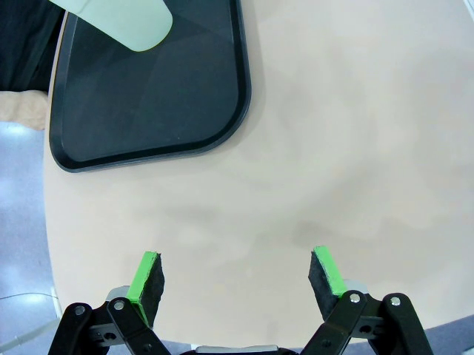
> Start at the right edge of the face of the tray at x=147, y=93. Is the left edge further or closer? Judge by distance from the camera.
further
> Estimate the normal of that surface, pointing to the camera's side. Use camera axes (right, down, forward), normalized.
(-0.21, -0.05, -0.98)
